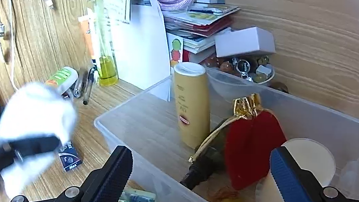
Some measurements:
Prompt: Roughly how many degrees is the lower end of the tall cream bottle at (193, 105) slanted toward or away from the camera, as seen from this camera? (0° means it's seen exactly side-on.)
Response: 33 degrees away

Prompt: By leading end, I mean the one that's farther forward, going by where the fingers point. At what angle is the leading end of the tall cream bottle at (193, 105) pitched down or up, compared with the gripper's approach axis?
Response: 75 degrees down

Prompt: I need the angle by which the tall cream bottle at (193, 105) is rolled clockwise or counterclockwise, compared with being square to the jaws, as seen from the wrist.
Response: 4 degrees counterclockwise

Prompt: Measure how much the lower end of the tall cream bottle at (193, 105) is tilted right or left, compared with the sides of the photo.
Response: 6 degrees right

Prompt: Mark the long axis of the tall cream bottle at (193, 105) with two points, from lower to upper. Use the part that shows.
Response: (197, 148) and (188, 61)

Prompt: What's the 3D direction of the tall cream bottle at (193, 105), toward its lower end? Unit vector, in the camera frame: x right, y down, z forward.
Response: x=0.12, y=0.86, z=0.50

